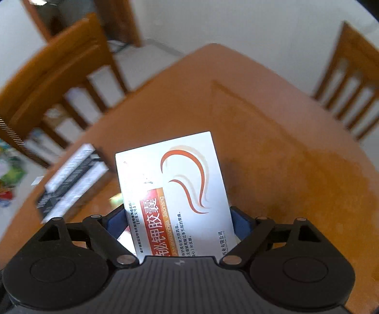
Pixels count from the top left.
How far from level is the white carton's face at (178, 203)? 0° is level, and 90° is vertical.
11°
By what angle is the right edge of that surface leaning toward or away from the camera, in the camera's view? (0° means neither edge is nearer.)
3° away from the camera
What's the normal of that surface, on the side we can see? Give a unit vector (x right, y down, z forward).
[0.10, -0.33, -0.94]
